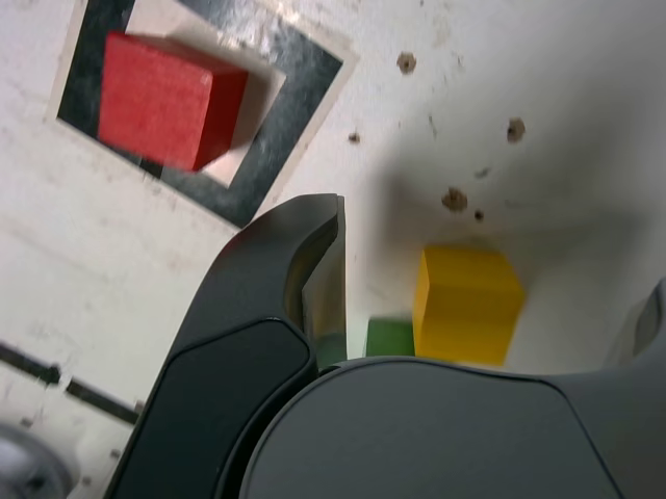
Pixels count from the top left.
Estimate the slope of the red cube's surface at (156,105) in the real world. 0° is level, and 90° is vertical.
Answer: 2°
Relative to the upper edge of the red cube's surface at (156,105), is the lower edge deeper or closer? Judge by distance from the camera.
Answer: deeper
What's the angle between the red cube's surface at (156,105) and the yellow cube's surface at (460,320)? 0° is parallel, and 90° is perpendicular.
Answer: 3°
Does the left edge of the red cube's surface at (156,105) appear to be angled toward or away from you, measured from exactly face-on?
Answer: away from me
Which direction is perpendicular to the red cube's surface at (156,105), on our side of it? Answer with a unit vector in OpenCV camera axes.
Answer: (-0.15, 0.43, -0.89)
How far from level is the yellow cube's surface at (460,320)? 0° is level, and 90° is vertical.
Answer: 4°
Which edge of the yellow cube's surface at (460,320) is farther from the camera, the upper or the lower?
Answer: the lower edge
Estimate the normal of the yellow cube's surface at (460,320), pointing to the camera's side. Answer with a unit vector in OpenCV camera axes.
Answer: (-0.15, 0.39, -0.91)
